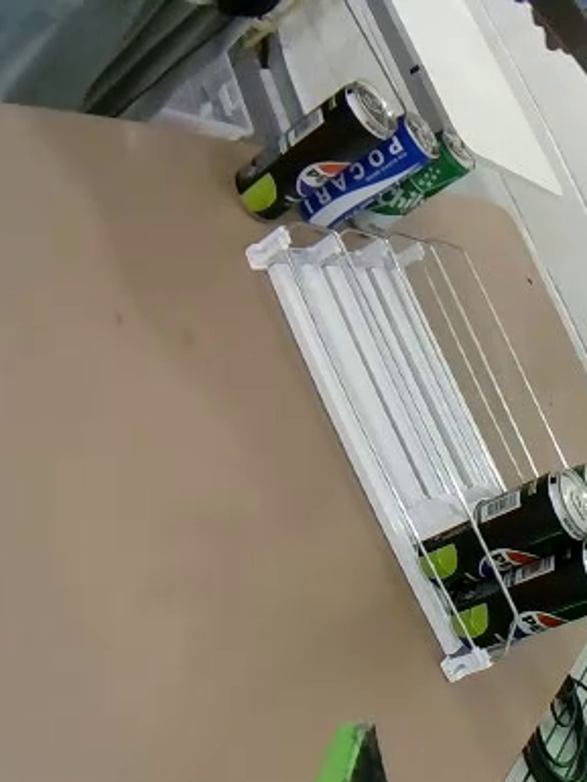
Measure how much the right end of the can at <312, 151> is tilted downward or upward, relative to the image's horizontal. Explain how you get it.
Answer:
Ends: right <383, 99>; left <244, 206>
Result: Up by 38 degrees.
